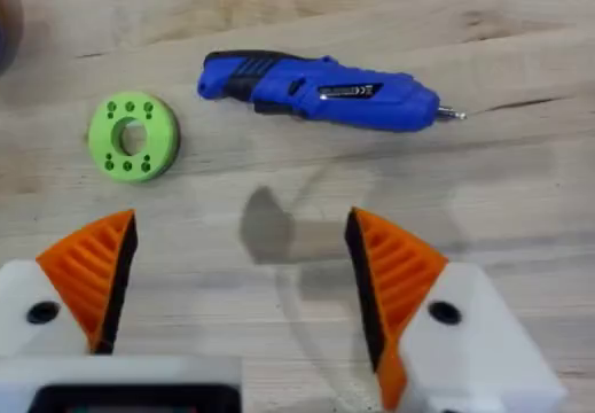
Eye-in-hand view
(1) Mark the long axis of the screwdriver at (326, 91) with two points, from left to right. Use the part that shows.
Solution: (200, 67) and (464, 118)
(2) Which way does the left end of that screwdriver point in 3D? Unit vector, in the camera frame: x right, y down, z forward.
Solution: x=-0.96, y=-0.26, z=0.09
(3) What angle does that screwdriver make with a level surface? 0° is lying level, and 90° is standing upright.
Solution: 2°.
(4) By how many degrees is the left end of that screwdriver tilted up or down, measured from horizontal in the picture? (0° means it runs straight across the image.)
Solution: 11° up.
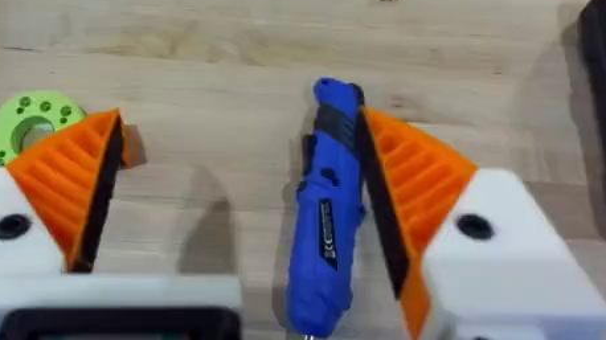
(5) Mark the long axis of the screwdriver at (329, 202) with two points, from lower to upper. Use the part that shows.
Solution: (316, 338) and (341, 79)
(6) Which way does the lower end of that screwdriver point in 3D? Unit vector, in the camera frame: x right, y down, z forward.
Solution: x=-0.13, y=0.94, z=-0.31
